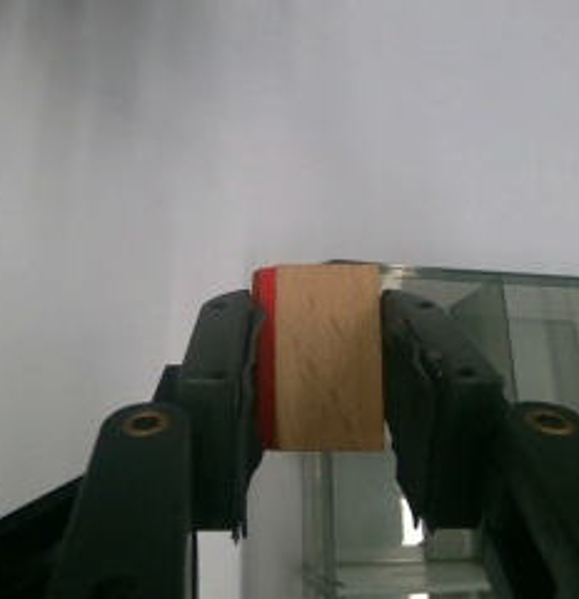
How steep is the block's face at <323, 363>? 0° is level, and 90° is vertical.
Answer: 11°
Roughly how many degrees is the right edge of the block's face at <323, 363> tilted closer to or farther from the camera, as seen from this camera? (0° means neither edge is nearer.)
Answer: 5° farther
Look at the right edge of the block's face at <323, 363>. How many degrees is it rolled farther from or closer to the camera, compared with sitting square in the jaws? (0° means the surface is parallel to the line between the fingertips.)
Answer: 1° closer
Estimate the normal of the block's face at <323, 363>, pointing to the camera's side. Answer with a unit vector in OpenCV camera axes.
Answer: x=0.03, y=-0.24, z=-0.97
